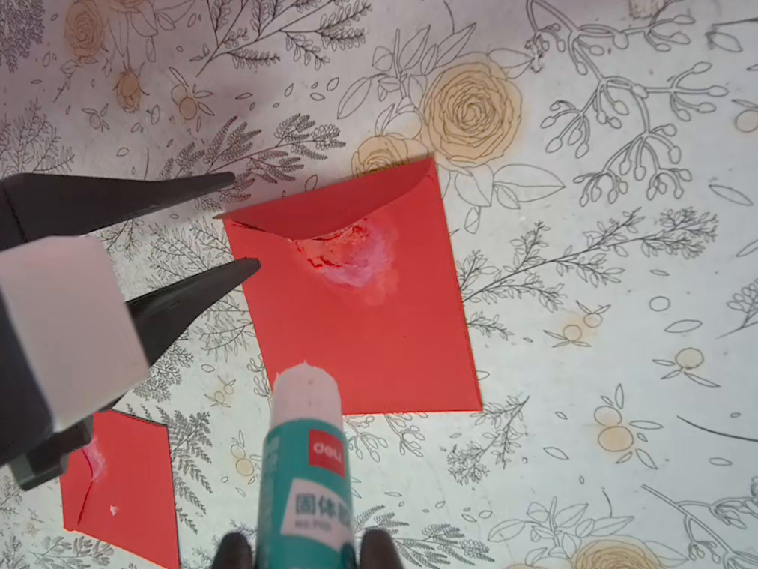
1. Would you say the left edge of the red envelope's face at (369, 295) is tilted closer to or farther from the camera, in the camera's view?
farther
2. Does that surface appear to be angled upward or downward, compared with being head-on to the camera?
down
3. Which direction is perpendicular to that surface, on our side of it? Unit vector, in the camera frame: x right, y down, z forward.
(-0.28, 0.28, -0.92)
